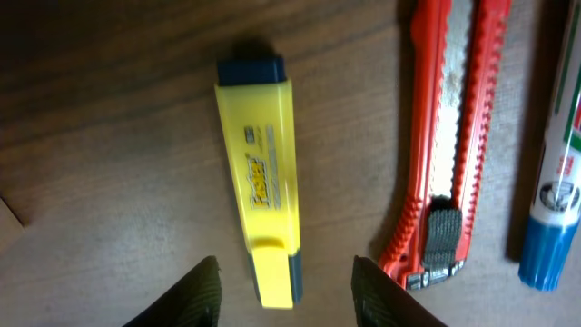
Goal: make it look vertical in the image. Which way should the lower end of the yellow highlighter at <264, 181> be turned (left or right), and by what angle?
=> turn it left by 7 degrees
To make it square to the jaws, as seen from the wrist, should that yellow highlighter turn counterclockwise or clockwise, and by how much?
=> turn it clockwise by 4 degrees
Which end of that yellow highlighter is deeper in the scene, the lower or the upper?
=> lower
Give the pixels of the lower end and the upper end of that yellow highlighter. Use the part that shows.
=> <280, 310> and <250, 58>
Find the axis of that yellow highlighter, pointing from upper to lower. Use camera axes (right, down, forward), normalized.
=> (0.06, 0.88, 0.47)
